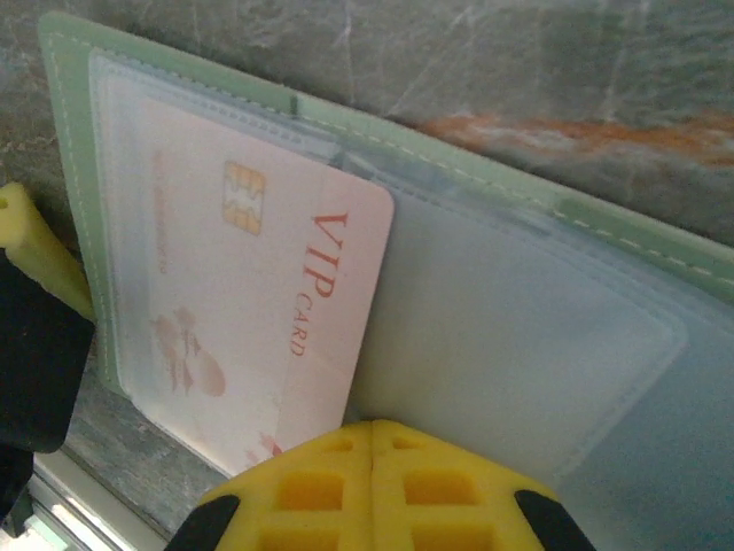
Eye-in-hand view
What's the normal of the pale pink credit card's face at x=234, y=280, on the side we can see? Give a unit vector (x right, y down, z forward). (-0.46, 0.37, -0.81)
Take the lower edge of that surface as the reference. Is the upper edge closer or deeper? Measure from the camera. closer
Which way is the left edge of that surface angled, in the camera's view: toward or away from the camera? away
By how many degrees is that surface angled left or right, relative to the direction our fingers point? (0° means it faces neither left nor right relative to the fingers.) 27° left
